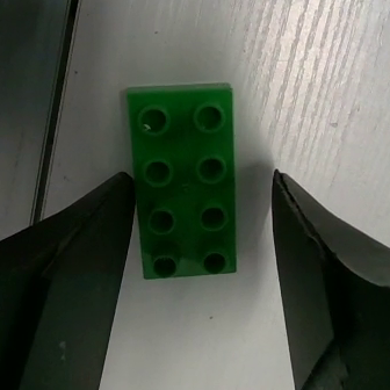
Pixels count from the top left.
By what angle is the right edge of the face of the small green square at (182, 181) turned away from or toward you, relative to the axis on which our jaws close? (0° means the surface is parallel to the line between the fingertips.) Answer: 5° away from me
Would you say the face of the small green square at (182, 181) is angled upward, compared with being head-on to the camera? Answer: nope
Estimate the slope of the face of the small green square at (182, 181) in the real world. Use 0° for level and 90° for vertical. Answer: 2°
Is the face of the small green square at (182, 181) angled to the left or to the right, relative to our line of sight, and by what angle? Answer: 0°
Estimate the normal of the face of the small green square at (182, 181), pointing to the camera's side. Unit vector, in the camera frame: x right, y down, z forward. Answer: (0.03, 0.38, -0.92)
